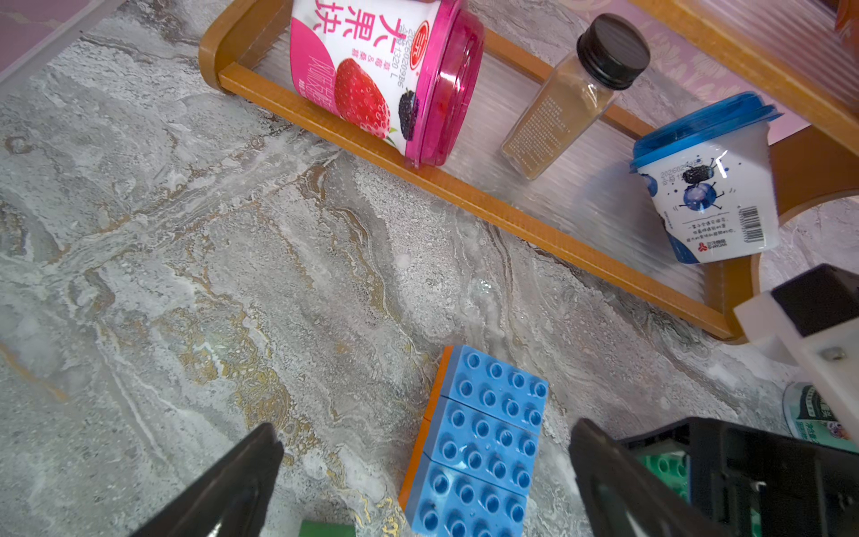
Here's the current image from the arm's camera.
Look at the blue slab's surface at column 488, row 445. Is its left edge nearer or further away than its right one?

Nearer

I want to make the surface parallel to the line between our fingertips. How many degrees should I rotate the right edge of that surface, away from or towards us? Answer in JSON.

{"turn": "towards", "degrees": 15}

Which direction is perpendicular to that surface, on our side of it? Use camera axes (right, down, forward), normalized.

(0.27, -0.29, -0.92)

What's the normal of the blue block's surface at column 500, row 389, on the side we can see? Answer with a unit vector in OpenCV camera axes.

(0.27, -0.28, -0.92)

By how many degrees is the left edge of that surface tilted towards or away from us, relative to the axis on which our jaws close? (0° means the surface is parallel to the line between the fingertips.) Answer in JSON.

{"direction": "towards", "degrees": 15}

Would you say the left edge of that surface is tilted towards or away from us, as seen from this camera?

Towards

